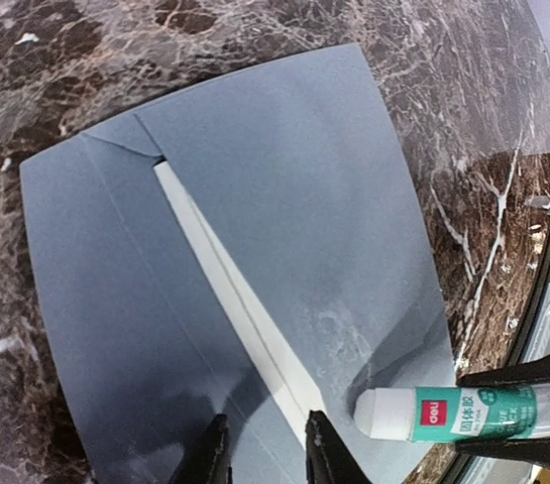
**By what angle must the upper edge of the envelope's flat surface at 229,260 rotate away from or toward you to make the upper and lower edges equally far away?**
Turn it 5° away from me.

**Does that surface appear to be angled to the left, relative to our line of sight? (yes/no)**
No.

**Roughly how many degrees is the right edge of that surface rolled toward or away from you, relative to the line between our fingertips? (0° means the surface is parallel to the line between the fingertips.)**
31° away.

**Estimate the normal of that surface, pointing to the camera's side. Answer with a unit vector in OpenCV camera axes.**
x=0.53, y=0.03, z=-0.85

